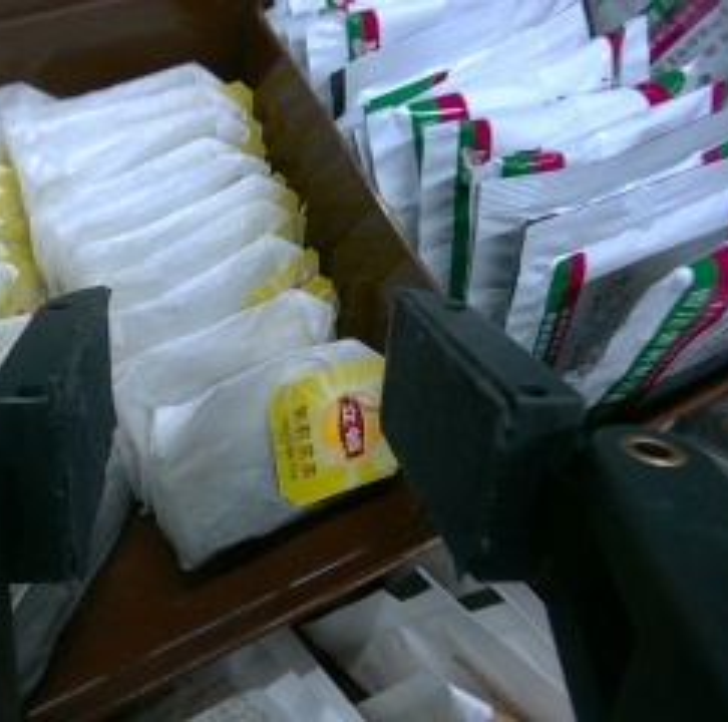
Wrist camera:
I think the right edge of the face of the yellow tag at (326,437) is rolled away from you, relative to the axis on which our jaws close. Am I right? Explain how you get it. Normal (right, down, forward): x=0.48, y=-0.08, z=-0.88
Line between the fingertips: x=0.97, y=0.00, z=0.24
Result: Yep.
